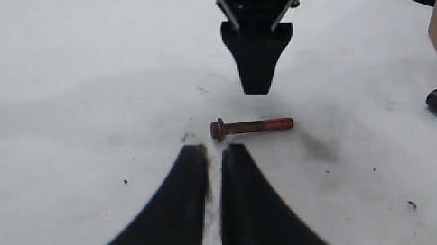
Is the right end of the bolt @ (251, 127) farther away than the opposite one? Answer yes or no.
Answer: yes
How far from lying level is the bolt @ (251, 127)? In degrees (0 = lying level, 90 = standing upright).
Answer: 0°
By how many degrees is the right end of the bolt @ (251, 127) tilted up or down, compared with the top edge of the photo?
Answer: up by 5°
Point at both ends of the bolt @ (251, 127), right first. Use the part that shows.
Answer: (293, 123) and (210, 130)
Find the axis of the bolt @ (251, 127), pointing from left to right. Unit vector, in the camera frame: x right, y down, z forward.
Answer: (0.99, -0.08, 0.07)
